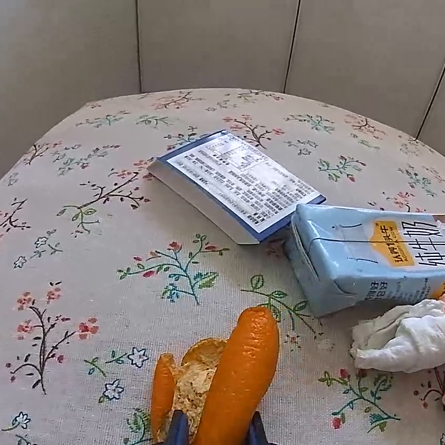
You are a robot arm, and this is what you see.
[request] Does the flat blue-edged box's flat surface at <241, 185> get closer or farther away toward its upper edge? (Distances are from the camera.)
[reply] Farther away.
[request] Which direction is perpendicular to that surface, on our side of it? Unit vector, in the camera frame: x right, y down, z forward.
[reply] [0.04, -0.67, -0.74]
